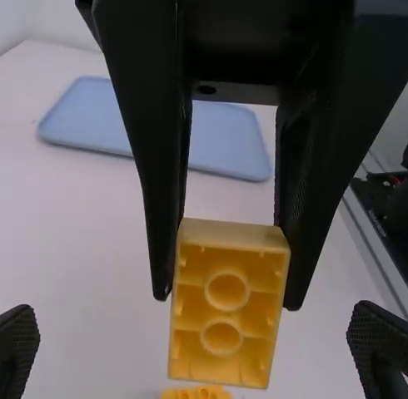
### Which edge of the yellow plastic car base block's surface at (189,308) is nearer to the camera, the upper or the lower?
The upper edge

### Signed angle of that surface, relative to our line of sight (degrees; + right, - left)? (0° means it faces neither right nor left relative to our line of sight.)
-4

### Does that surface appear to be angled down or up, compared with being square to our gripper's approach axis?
Up

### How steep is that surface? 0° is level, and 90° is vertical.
66°

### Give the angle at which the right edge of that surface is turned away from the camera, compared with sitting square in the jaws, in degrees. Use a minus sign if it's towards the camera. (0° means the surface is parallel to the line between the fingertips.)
-2

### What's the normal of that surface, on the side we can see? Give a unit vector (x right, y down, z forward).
(-0.01, 0.25, -0.97)

